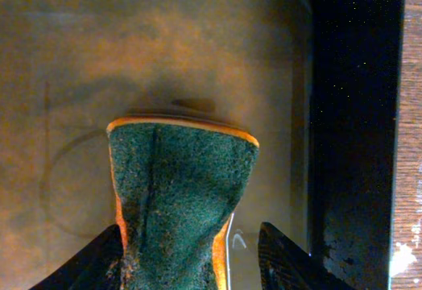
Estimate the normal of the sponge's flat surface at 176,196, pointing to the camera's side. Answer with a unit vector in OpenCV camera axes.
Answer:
(0.10, 0.07, -0.99)
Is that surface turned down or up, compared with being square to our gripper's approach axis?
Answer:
Up
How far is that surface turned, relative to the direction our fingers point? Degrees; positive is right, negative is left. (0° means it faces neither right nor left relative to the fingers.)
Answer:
2
